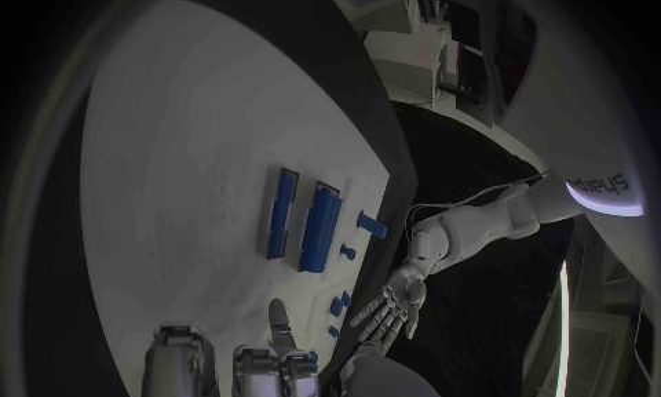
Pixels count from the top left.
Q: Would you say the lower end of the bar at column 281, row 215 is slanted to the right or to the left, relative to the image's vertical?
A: to the left
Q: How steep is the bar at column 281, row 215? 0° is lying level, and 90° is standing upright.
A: 3 degrees
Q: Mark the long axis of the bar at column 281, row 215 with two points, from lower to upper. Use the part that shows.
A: column 273, row 259 and column 290, row 169
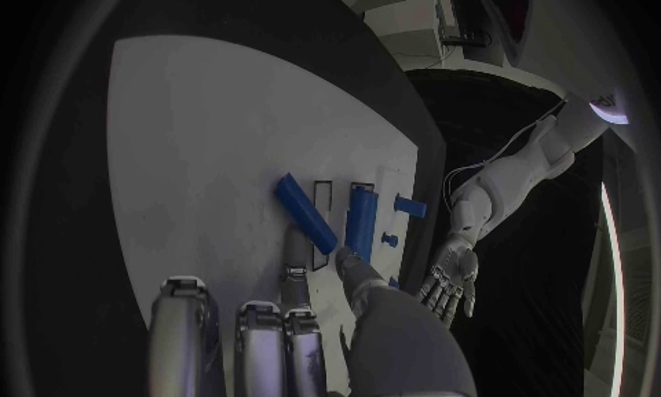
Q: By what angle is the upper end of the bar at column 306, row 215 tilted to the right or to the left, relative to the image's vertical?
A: to the left by 37 degrees
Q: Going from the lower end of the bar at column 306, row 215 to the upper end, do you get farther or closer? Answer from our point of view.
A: closer
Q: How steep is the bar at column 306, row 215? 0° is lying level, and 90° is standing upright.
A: 14 degrees
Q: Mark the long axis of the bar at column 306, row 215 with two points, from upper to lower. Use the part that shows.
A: column 278, row 180 and column 332, row 251
